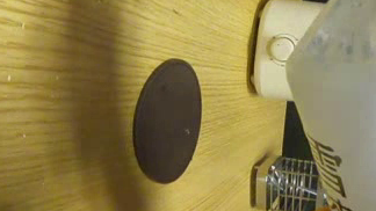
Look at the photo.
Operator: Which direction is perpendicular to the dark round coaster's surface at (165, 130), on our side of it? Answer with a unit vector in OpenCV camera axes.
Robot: [0.85, 0.12, -0.51]
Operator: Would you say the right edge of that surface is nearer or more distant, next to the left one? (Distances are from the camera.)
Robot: more distant
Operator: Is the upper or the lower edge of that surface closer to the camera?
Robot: upper
